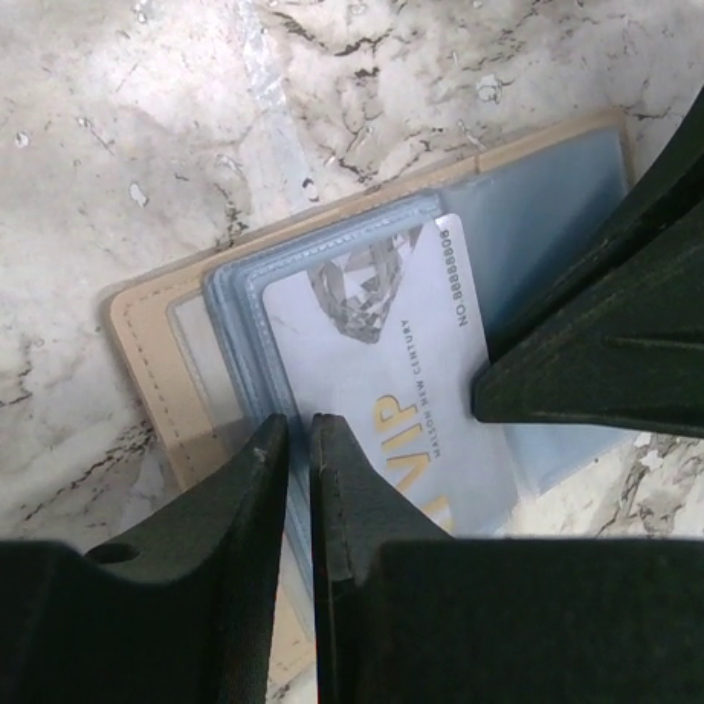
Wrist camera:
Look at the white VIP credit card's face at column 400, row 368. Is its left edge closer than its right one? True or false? true
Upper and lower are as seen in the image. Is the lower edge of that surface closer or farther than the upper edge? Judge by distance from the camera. farther
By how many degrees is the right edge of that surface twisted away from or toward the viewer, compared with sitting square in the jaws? away by 29°
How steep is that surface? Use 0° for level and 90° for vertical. 2°
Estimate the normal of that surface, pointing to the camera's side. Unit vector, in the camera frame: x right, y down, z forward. [0.52, 0.13, -0.84]
